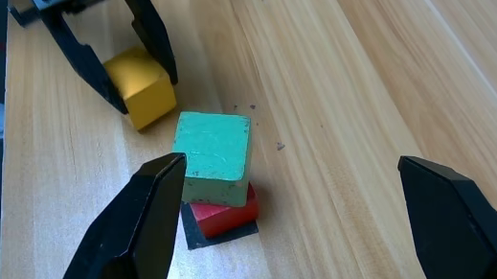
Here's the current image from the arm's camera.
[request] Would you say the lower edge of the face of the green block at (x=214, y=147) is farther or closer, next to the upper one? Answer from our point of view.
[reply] closer
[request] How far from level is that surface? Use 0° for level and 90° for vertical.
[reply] 2 degrees
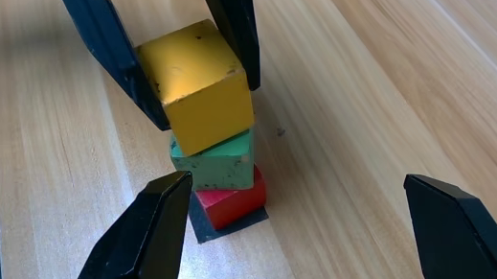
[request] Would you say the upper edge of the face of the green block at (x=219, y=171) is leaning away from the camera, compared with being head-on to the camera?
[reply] no
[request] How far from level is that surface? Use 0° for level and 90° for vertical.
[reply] 87 degrees
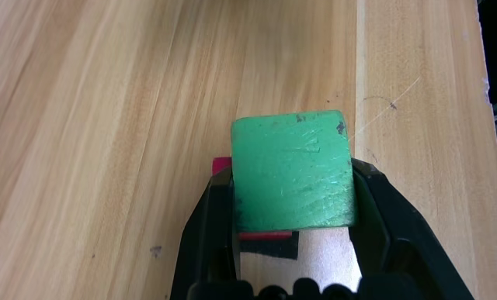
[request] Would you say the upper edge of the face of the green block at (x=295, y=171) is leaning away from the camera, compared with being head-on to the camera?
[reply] yes
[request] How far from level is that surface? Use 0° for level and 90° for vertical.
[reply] 6 degrees
